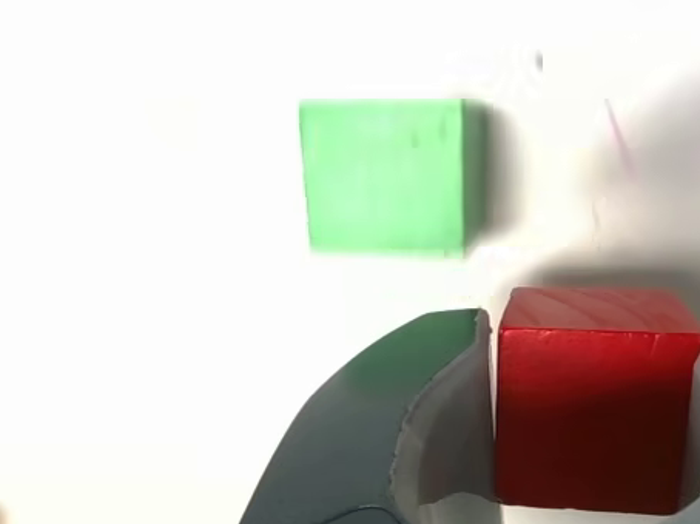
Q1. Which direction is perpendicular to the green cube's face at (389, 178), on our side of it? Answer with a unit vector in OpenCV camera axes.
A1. (-0.30, 0.17, -0.94)

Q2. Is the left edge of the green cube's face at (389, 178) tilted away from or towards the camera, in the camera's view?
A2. Away

